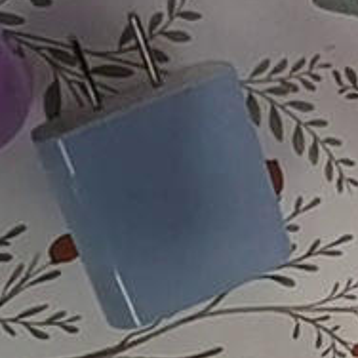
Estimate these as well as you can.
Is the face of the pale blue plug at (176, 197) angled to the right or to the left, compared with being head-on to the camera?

right

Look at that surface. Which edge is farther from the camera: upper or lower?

lower

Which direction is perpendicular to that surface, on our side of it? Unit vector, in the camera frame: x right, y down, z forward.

x=0.26, y=0.19, z=-0.95

